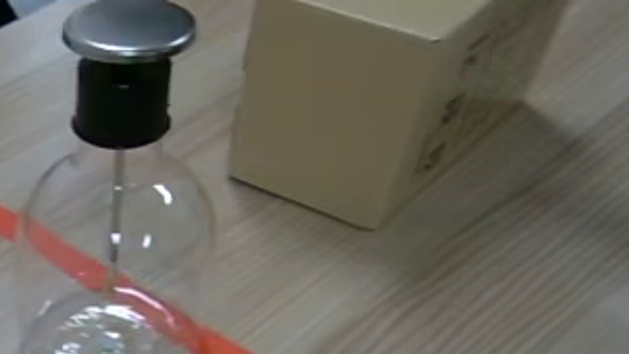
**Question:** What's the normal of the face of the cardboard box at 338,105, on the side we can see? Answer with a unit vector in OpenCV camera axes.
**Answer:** [-0.45, 0.39, -0.81]

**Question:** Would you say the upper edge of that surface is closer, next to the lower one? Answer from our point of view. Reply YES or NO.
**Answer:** YES

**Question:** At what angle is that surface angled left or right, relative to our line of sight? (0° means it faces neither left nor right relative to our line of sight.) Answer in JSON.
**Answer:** {"direction": "left", "degrees": 27}

